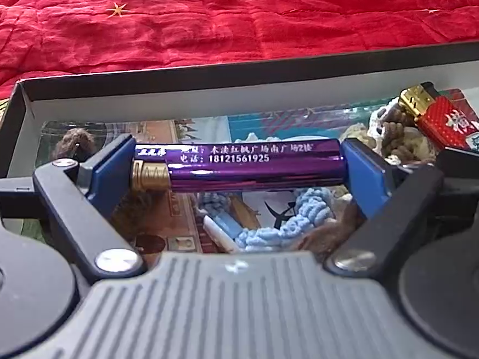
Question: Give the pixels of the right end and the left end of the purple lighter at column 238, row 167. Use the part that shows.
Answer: column 345, row 160 and column 130, row 169

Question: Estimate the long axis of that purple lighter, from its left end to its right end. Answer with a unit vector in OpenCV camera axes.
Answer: (1.00, -0.04, -0.03)

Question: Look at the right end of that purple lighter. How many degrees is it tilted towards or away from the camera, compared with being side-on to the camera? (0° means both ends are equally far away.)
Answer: Towards the camera by 2°.

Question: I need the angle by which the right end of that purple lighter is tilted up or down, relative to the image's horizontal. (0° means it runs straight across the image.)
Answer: Up by 2°.

